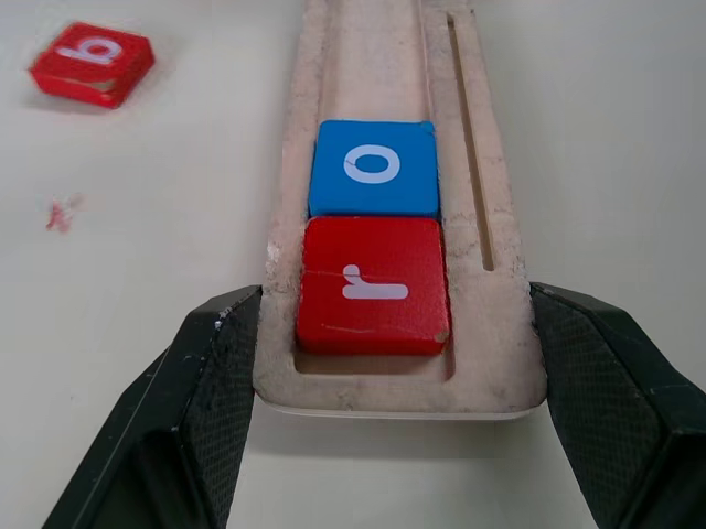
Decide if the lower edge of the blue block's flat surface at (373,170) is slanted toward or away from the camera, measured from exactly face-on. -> toward the camera
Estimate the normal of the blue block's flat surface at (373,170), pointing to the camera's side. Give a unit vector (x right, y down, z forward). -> x=-0.02, y=-0.50, z=-0.86
